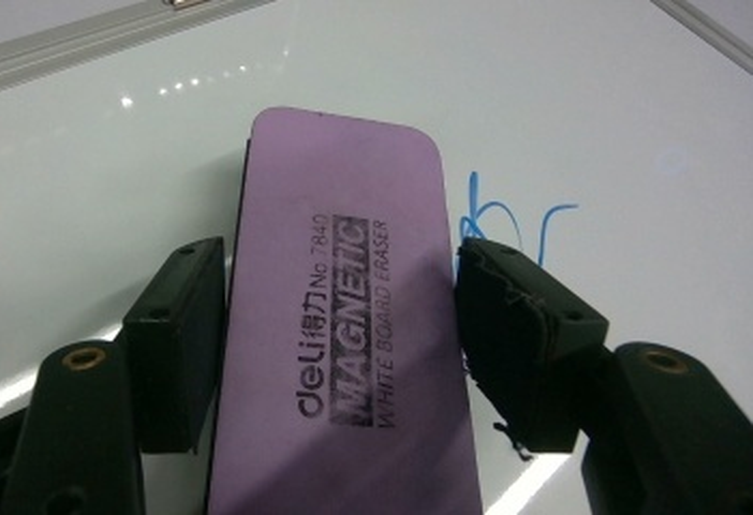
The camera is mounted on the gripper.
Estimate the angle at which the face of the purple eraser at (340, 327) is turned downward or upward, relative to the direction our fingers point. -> Up by 43°
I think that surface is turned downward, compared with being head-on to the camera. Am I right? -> Nope
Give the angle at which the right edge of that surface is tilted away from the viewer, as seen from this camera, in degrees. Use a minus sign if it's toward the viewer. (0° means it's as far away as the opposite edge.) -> 12
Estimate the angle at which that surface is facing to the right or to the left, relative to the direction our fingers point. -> Right by 10°
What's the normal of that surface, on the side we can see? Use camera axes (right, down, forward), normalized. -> (0.27, -0.43, -0.86)
